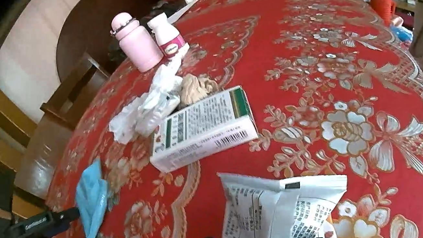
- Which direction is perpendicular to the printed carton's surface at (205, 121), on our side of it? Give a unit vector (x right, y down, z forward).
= [-0.43, -0.62, -0.66]
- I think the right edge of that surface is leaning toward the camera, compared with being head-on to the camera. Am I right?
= Yes
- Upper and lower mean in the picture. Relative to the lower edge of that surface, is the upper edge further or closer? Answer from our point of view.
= Further
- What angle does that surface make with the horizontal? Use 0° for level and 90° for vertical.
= 3°
